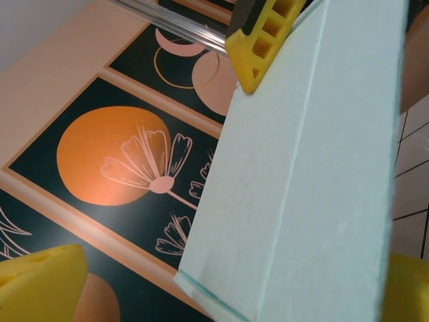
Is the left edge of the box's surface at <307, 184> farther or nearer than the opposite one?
Farther.
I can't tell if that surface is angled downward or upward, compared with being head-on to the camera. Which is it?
Upward.
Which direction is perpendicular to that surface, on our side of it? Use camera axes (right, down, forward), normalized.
[-0.89, -0.37, -0.26]
